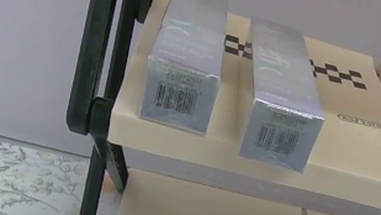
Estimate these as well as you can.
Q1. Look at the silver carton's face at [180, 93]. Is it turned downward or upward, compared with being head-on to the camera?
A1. down

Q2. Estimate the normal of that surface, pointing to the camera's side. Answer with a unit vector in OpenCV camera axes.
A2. x=-0.07, y=0.47, z=-0.88

